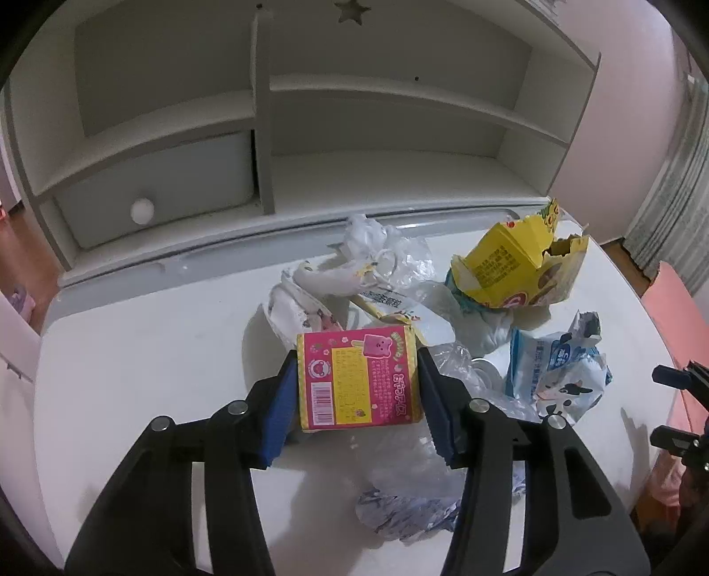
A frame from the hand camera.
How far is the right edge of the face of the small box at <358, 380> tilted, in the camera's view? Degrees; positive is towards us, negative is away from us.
4
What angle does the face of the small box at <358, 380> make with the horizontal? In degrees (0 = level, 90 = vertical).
21 degrees
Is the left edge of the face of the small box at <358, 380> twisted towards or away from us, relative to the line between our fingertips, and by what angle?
6 degrees away from us
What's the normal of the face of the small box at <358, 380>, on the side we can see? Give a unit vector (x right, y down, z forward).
x=-0.09, y=-0.38, z=-0.92
